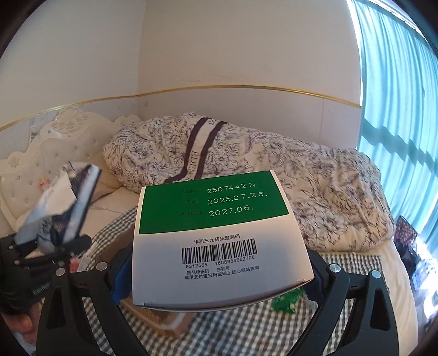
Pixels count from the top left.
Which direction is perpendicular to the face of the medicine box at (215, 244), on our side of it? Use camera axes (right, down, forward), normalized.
(-0.03, -0.67, -0.74)

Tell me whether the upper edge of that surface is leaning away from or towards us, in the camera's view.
away

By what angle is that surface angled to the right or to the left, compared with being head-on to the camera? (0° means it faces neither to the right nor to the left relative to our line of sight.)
left by 3 degrees

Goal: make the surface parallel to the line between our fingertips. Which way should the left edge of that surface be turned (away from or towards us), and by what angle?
turn it towards us by 2 degrees

